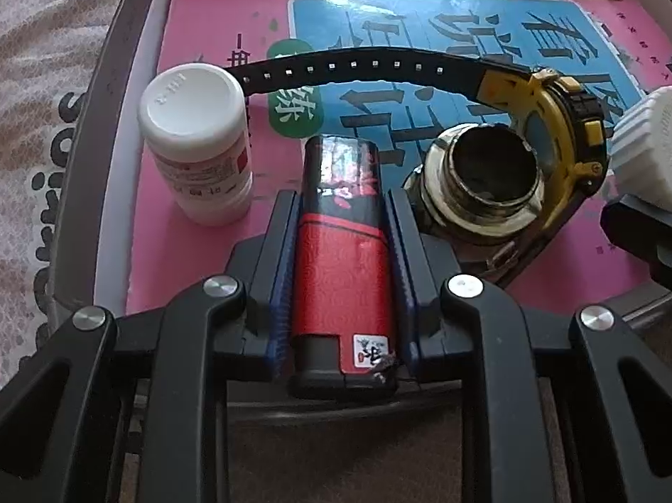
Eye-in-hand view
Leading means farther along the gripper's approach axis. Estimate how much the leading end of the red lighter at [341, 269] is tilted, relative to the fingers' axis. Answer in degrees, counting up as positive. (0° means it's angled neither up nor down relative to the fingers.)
23
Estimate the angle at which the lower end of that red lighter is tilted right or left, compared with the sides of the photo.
1 degree right
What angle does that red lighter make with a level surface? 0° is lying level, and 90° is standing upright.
12 degrees
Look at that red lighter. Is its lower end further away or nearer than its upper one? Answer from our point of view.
Nearer
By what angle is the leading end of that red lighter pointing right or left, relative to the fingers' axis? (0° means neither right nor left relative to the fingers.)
1 degree left
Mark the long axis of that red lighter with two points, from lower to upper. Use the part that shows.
[344, 400] and [338, 135]
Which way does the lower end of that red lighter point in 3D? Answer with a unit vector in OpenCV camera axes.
x=0.01, y=0.86, z=-0.51
